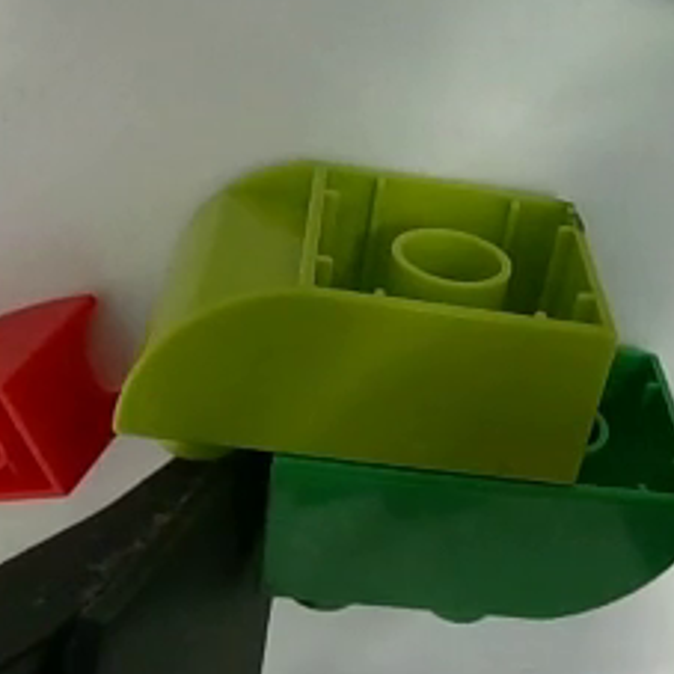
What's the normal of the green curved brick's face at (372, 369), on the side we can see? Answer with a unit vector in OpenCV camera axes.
(-0.08, 0.49, -0.87)

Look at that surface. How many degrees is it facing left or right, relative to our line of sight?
4° left.

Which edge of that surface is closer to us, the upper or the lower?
The upper edge.

